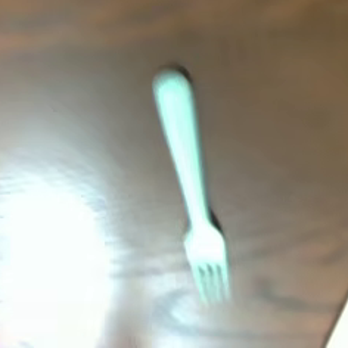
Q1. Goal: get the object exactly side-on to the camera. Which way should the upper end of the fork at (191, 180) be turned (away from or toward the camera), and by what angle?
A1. turn it away from the camera by 26°

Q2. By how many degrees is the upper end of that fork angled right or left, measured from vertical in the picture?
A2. left by 12°

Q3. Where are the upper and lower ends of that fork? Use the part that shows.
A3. (168, 69) and (216, 301)

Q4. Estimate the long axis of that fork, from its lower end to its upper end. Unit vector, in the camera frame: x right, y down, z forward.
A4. x=-0.20, y=-0.90, z=-0.39

